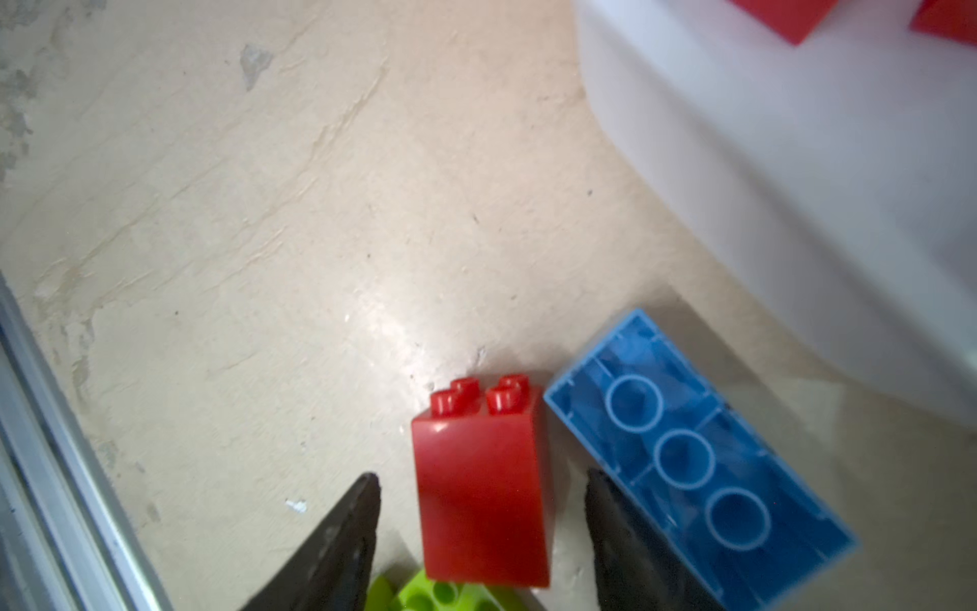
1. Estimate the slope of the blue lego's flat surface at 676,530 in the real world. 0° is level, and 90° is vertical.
2°
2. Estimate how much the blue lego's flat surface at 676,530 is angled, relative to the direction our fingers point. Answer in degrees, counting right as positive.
-19
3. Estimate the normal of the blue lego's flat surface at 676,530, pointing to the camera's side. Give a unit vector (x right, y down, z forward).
[-0.26, -0.02, -0.97]
